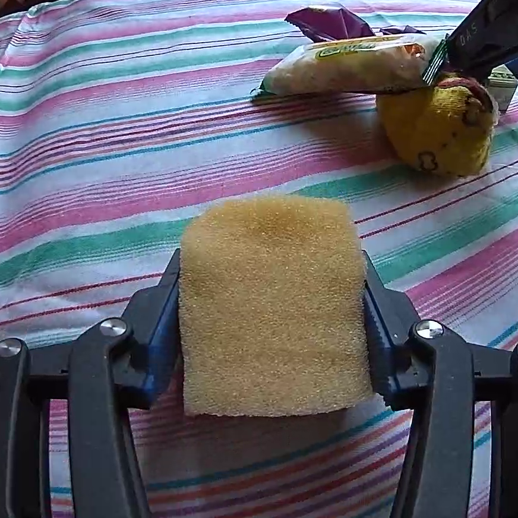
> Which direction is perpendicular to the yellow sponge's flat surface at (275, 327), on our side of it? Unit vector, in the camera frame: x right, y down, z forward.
x=0.03, y=-0.35, z=-0.94
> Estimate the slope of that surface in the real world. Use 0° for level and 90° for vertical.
9°.
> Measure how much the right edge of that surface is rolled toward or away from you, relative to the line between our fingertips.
2° away from me.
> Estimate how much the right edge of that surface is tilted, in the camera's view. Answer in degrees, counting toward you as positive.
-4
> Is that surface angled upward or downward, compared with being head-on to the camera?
Upward.
